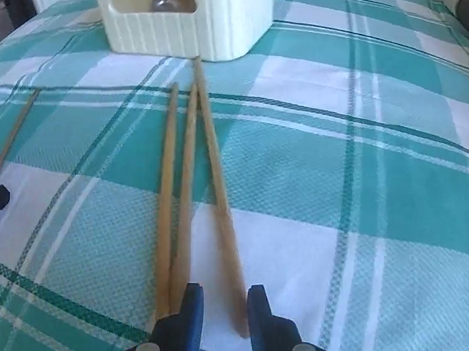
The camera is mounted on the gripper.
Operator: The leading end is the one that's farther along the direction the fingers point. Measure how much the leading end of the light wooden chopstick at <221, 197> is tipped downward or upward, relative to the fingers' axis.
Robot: 43 degrees up
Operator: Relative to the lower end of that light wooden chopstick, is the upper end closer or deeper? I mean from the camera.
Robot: deeper
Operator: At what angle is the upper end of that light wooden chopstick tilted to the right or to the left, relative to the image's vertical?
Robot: 10 degrees left
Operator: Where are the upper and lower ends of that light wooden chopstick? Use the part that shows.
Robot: <196, 57> and <245, 337>
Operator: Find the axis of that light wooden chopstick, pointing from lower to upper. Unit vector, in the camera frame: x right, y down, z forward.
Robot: x=-0.17, y=-0.76, z=0.62
